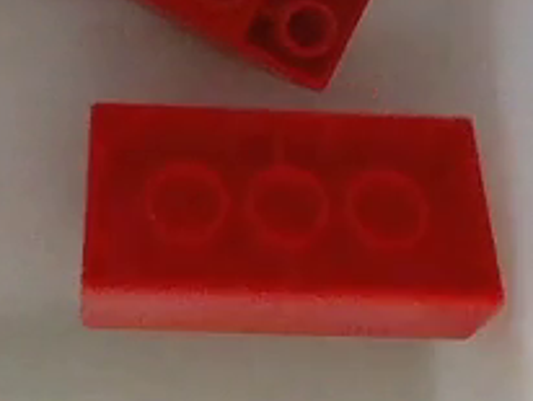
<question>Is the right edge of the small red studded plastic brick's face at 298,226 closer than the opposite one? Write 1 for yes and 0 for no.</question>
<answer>0</answer>
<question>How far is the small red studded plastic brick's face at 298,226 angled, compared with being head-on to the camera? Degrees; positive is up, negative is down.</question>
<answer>0</answer>
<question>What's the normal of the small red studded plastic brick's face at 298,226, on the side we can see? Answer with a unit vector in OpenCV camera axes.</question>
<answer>[0.12, -0.02, -0.99]</answer>
